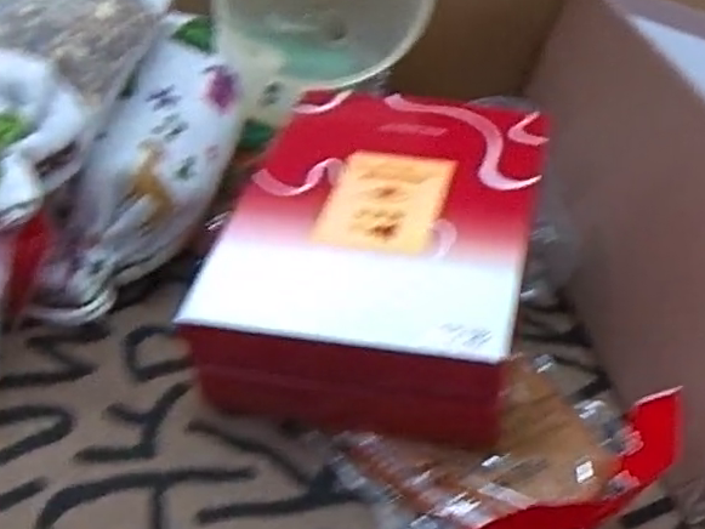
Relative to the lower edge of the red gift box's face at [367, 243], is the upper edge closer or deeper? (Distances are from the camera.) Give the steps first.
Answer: Normal (right, down, forward): (-0.05, -0.76, -0.65)
Result: deeper
